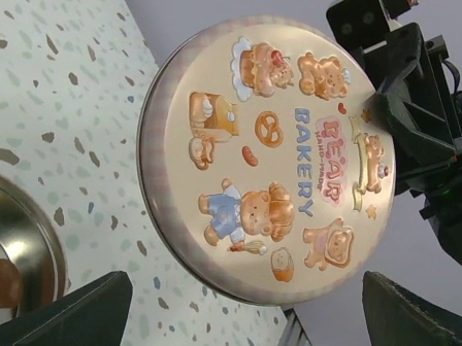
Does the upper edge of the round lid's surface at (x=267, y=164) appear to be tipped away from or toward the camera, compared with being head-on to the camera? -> away
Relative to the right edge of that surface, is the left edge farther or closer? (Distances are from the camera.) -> closer
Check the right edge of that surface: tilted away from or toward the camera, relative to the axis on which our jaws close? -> away
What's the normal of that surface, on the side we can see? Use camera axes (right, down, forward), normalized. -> (0.44, -0.12, -0.89)
